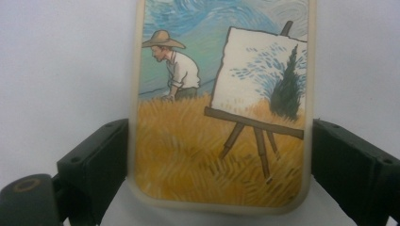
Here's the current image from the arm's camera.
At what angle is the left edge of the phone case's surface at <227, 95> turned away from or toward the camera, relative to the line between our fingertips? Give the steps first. Normal (right, down, forward): x=-0.03, y=-0.06, z=-1.00
Line between the fingertips: x=1.00, y=0.01, z=0.01
Result: Away from the camera by 2 degrees
